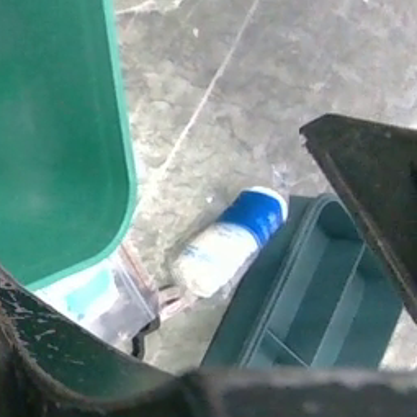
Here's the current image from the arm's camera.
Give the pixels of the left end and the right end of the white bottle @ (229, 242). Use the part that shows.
(182, 287) and (279, 194)
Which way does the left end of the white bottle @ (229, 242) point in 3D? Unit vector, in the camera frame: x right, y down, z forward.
x=-0.59, y=0.61, z=-0.53
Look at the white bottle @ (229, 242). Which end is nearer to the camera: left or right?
The left end
